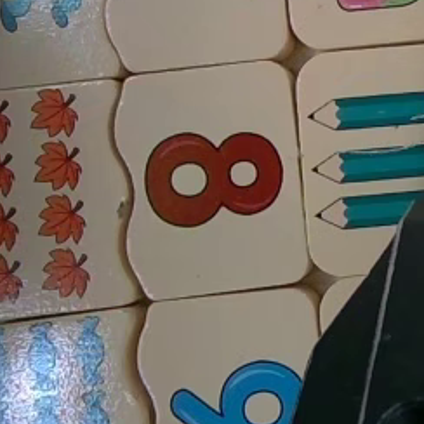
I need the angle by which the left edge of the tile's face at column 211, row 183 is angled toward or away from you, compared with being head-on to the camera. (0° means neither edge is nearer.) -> 22 degrees away from me
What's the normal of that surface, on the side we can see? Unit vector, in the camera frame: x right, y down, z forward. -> x=-0.37, y=0.07, z=-0.93
